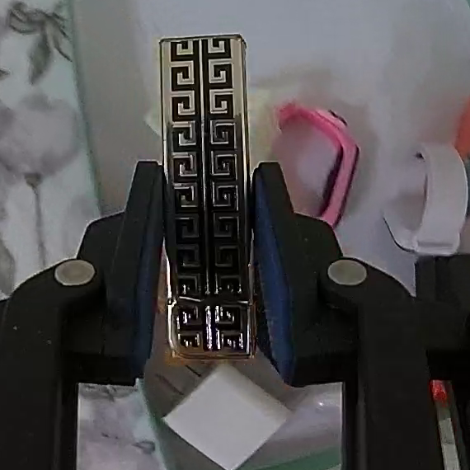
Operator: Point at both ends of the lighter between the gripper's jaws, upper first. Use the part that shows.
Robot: (x=197, y=35) and (x=214, y=364)
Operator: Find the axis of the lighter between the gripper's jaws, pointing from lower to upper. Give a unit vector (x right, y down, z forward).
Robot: x=-0.05, y=-0.99, z=-0.13
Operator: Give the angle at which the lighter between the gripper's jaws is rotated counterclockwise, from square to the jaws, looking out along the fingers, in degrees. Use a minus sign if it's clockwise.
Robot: 3
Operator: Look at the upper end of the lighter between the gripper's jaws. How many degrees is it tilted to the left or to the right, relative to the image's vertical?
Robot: Left by 3°
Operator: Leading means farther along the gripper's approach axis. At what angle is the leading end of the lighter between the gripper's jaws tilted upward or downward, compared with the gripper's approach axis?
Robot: Up by 61°
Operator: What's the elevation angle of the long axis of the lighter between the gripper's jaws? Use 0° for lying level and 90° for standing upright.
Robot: 9°
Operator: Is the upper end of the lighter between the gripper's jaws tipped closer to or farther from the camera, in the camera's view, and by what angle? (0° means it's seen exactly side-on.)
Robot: Closer by 4°
